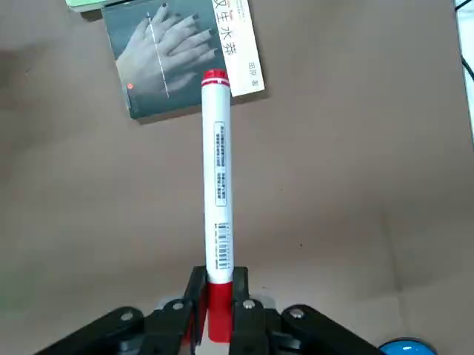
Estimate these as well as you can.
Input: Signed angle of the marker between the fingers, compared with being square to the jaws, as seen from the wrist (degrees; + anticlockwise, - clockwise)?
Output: 1
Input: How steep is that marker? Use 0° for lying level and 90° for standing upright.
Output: 14°
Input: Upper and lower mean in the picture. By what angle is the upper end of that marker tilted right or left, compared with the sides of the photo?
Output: left by 1°
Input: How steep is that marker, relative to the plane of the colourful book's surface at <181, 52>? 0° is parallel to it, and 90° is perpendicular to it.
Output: 12°
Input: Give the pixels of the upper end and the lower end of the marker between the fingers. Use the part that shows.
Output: <215, 69> and <221, 342>
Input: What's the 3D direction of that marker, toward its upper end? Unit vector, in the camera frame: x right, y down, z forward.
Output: [-0.03, -1.00, 0.07]
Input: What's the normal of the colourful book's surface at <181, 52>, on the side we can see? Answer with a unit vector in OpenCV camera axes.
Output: [-0.04, 0.15, -0.99]
